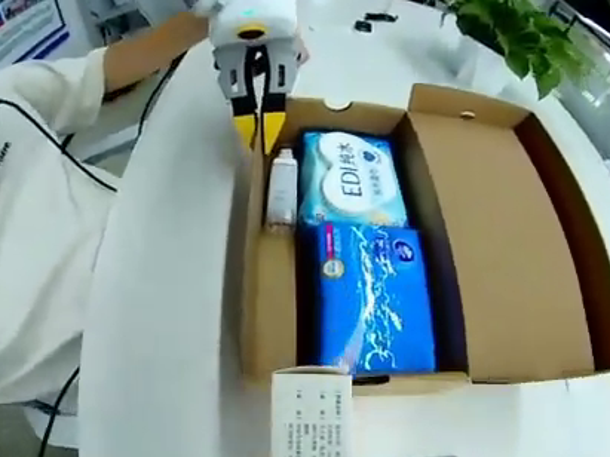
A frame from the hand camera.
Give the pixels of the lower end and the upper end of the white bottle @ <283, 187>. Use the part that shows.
<281, 225> and <285, 148>
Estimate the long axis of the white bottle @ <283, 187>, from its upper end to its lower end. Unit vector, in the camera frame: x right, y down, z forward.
(0.00, 0.82, -0.58)
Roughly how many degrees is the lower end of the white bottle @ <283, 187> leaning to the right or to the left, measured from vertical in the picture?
3 degrees left.
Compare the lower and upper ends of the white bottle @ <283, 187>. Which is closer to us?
Lower.
